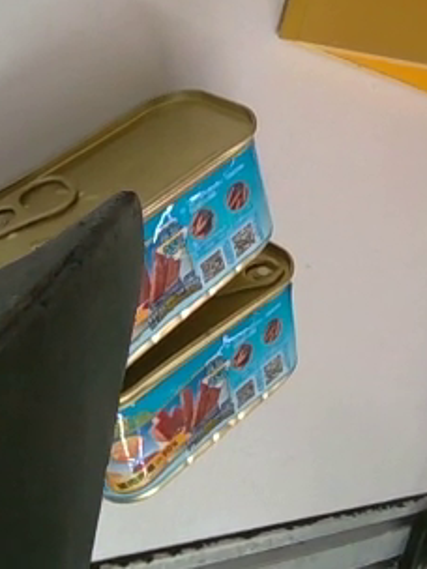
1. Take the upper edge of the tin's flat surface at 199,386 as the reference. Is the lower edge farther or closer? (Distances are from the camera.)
farther
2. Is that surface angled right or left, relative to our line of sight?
right
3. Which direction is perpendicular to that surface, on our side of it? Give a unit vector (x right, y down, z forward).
(0.65, 0.37, -0.66)
